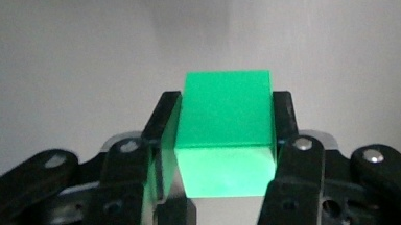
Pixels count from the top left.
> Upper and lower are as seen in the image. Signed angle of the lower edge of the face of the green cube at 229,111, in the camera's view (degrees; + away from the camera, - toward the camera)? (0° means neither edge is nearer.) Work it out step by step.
Normal (right, down, forward): (-0.11, -0.61, -0.78)
Result: -38
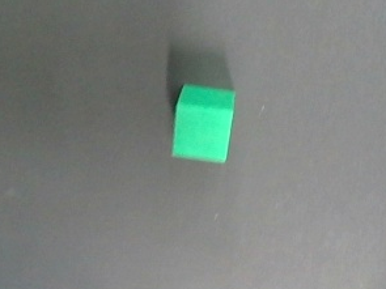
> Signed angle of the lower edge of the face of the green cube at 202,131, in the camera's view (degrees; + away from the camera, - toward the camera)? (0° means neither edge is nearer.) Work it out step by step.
Normal (right, down, forward): (-0.13, 0.42, -0.90)
Result: 24
